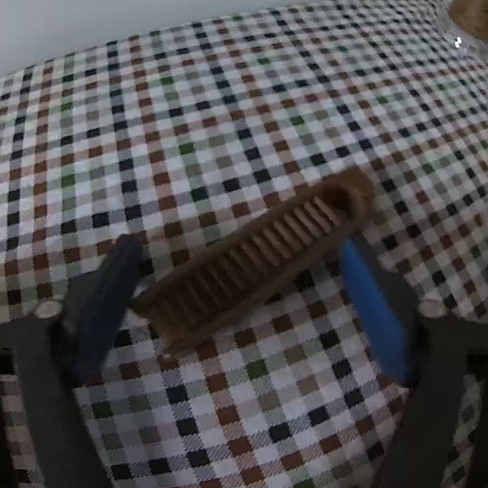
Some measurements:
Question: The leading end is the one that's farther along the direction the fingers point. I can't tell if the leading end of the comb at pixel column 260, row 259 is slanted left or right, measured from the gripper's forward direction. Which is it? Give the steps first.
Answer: Ends: right column 368, row 178; left column 147, row 332
Axis, left to right (right, down, forward): [0.80, -0.54, 0.25]
Fingers: [-0.02, -0.52, 0.86]
Result: Right.

